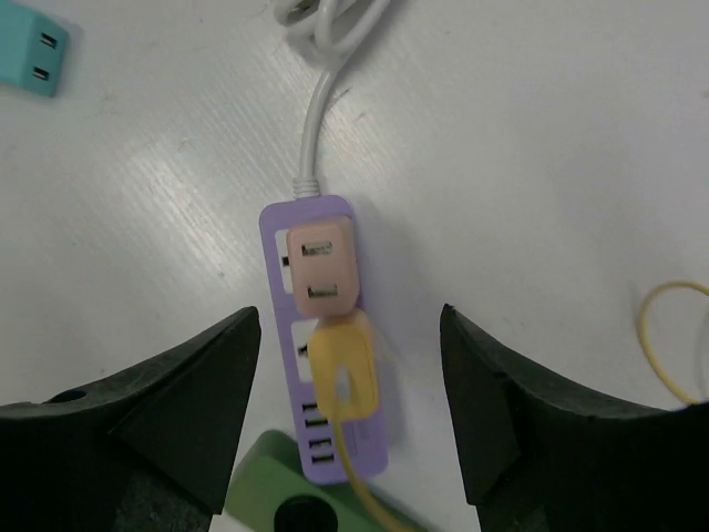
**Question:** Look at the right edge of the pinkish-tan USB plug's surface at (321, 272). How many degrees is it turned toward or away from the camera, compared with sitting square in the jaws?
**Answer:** 1 degree toward the camera.

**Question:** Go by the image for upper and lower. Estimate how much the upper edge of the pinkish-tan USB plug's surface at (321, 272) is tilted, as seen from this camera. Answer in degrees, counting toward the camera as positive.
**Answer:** 11

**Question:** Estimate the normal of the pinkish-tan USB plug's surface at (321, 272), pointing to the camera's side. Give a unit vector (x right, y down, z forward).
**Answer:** (-0.05, 0.17, -0.98)

